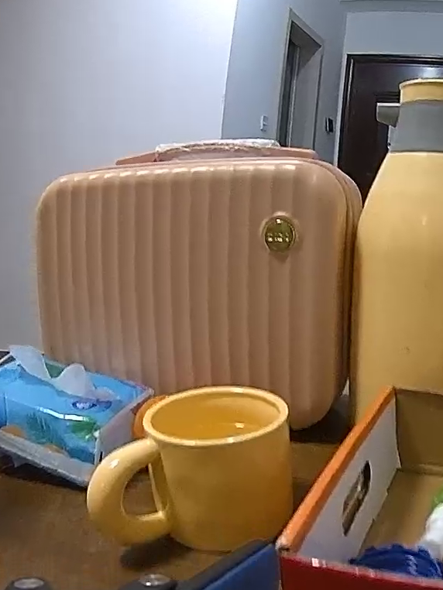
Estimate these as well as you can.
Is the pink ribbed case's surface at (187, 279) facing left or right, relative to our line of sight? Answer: left
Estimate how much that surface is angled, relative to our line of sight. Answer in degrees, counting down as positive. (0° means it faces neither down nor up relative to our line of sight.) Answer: 9
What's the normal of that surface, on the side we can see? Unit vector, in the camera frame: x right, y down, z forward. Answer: (-0.36, 0.16, -0.92)
